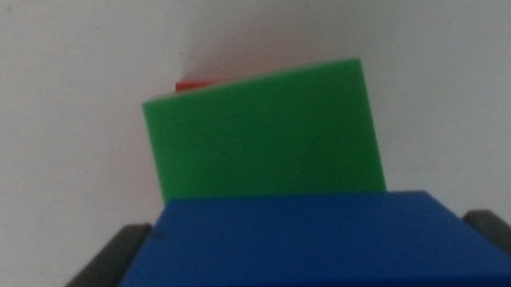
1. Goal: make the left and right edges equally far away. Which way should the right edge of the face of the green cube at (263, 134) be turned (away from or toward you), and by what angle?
Turn it 6 degrees toward me
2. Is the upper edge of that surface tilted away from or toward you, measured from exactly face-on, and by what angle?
5 degrees toward
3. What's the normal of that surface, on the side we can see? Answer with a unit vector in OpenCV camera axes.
x=0.09, y=0.09, z=-0.99
